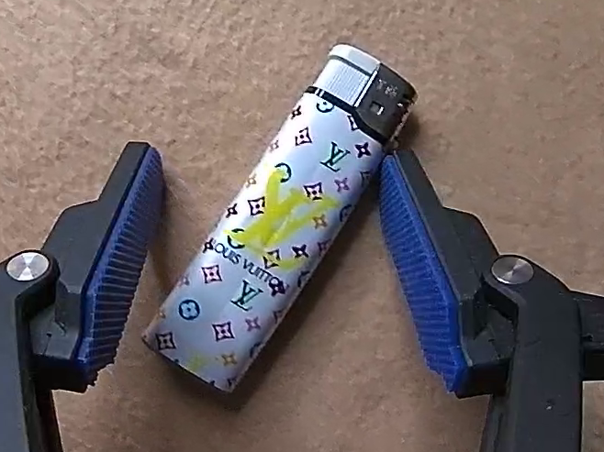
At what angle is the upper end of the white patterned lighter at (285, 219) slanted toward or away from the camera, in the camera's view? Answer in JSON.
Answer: {"direction": "away", "degrees": 4}
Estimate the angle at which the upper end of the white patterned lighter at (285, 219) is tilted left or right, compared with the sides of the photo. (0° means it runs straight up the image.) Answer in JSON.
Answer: {"direction": "right", "degrees": 31}
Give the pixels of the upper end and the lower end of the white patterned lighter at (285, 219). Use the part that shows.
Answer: (377, 59) and (186, 373)
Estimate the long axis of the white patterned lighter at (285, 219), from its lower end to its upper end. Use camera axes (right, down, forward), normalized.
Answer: (0.50, -0.86, 0.07)
